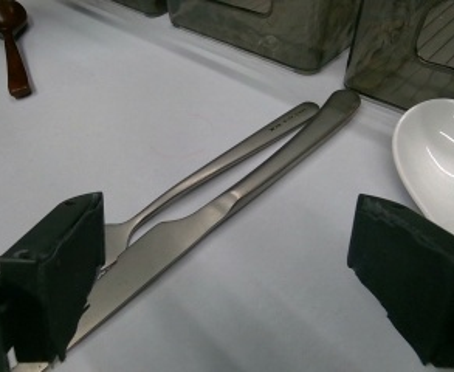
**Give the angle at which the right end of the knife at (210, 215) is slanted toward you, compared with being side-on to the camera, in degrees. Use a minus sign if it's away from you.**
-24

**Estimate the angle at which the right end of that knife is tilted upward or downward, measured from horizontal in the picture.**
37° upward.

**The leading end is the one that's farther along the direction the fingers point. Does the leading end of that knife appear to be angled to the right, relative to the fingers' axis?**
Yes.

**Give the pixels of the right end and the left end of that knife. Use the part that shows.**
(361, 99) and (57, 331)

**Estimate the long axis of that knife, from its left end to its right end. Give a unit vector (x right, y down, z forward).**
x=0.74, y=-0.55, z=0.39

